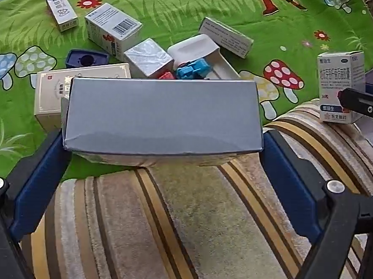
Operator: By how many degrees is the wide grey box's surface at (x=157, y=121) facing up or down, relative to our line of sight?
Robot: up by 15 degrees
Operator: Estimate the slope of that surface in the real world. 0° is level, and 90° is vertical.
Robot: 11 degrees
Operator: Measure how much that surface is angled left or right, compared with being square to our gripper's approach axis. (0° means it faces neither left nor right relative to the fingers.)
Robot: right by 5 degrees
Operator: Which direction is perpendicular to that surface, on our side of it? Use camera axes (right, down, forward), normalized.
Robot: [0.16, -0.20, -0.97]
